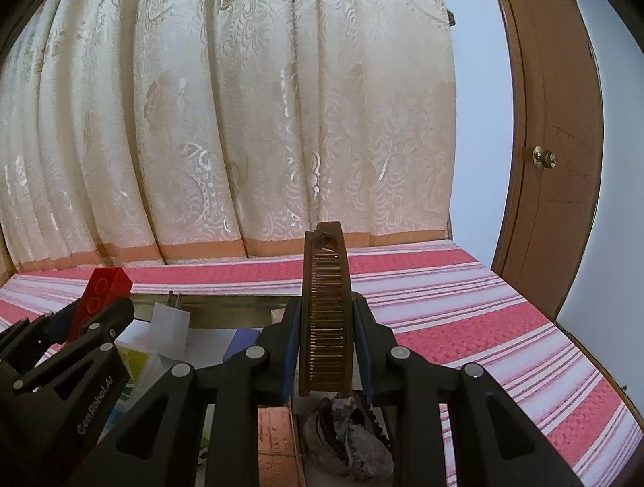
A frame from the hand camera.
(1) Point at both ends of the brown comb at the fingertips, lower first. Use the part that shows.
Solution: <326, 396> and <325, 221>
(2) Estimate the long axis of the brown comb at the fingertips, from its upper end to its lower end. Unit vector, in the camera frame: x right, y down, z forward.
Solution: [-0.01, 0.76, -0.65]
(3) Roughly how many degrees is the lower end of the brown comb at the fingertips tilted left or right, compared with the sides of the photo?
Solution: 0°
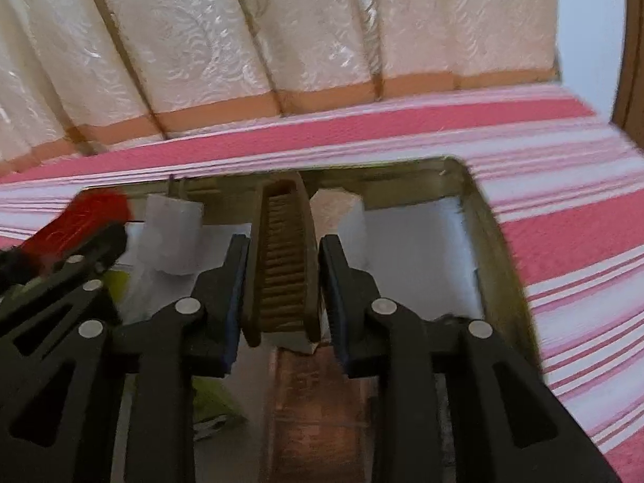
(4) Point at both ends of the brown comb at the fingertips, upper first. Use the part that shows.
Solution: <280, 173> and <283, 347>
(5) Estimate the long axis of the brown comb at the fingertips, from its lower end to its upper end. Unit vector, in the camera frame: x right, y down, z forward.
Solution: [-0.10, -0.77, 0.64]
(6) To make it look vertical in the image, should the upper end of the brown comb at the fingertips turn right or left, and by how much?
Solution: Turn it 1° right
